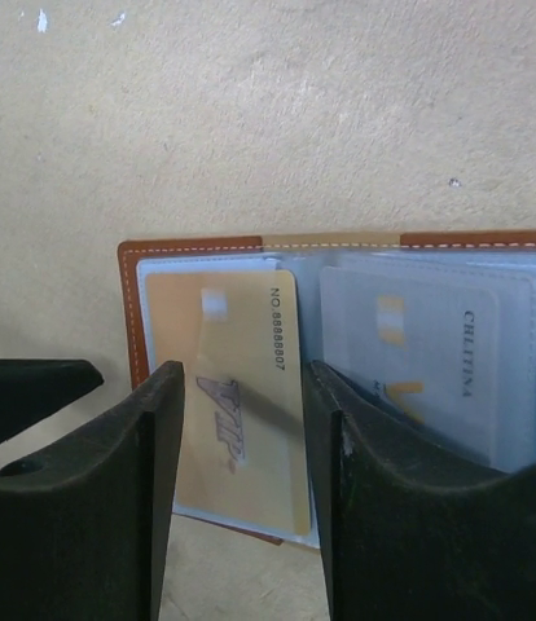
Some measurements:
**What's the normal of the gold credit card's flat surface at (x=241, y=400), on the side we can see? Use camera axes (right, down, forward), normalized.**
[-0.46, 0.24, -0.86]

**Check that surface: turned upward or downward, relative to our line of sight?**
Down

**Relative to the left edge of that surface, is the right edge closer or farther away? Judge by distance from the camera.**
Closer

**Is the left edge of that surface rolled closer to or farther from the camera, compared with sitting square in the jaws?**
Farther

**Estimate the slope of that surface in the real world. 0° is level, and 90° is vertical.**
2 degrees

